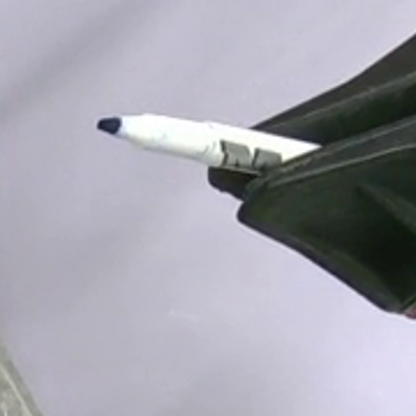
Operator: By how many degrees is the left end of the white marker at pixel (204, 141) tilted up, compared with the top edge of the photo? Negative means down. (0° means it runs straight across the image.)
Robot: 10
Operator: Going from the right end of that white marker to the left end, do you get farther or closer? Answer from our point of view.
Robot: closer
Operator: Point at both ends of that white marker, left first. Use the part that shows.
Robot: (98, 124) and (312, 160)
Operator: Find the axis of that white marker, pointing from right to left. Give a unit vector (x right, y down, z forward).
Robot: [-0.71, -0.10, -0.70]
